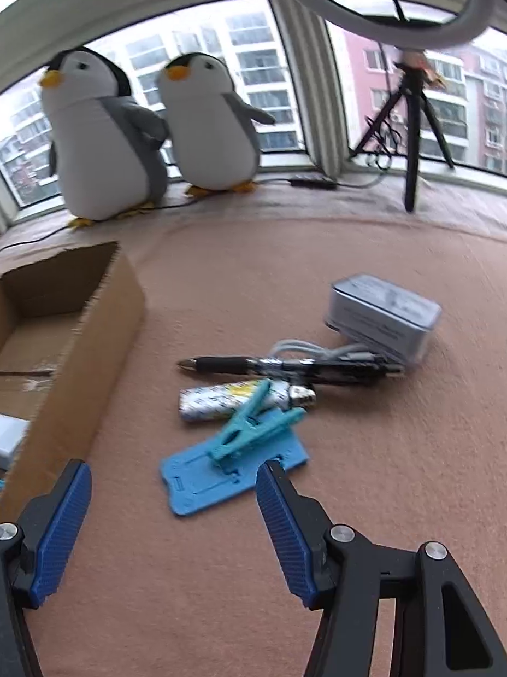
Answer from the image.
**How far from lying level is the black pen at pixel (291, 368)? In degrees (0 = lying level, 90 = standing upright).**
7 deg

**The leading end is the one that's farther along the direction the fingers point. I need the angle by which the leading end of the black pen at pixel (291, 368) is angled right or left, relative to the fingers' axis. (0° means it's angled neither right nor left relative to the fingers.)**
Left by 58 deg

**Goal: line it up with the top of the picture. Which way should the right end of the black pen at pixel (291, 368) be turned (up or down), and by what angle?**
Turn it up by 3 deg

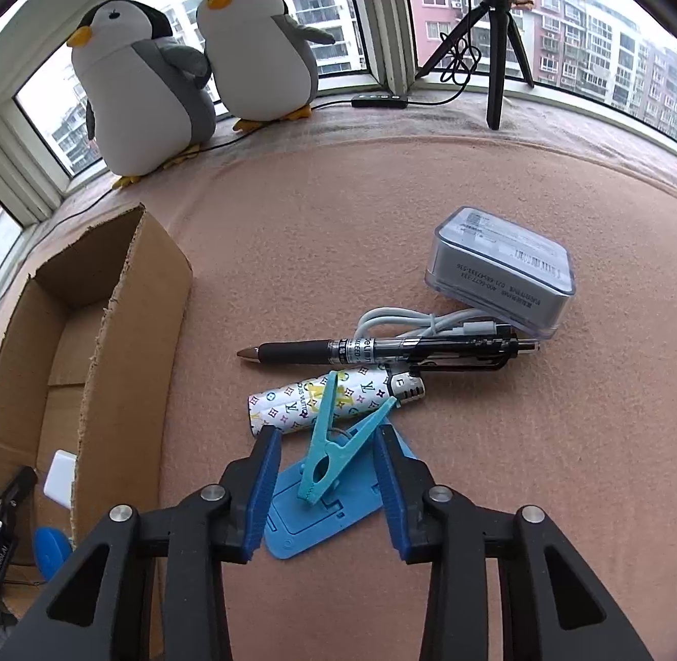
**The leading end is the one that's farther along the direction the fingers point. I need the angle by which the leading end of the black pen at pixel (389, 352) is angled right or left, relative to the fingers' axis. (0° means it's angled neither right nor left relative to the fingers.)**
Left by 71 deg

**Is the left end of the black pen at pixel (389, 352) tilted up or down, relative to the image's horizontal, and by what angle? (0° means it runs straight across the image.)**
0 deg

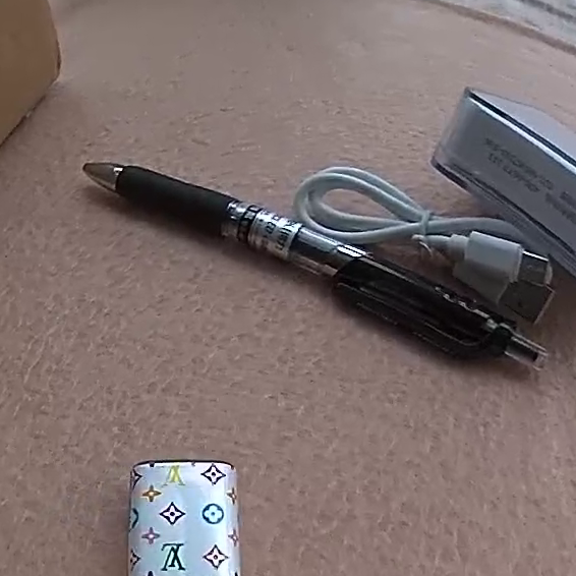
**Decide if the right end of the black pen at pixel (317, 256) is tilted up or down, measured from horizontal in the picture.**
Down

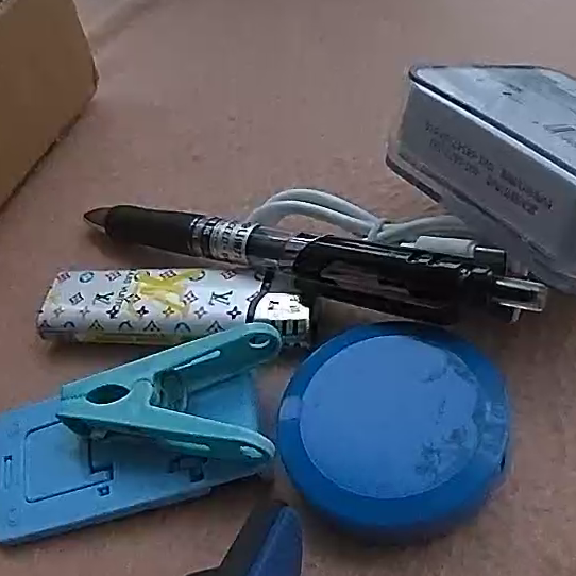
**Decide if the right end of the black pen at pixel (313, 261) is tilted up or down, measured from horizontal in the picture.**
Down

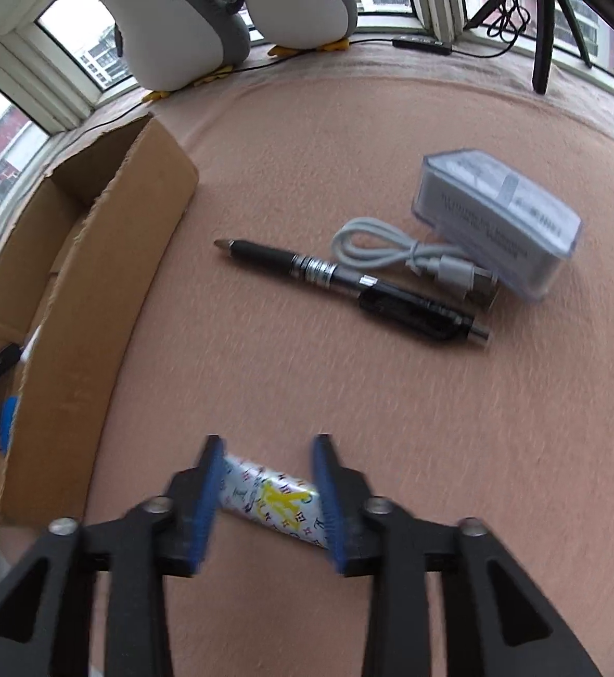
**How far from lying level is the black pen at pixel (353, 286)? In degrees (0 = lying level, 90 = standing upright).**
2 deg

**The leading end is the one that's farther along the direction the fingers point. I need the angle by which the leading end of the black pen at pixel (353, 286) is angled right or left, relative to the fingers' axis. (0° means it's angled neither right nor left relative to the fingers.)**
Left by 58 deg

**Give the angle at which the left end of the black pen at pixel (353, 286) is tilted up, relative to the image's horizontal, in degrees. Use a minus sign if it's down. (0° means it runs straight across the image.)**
21

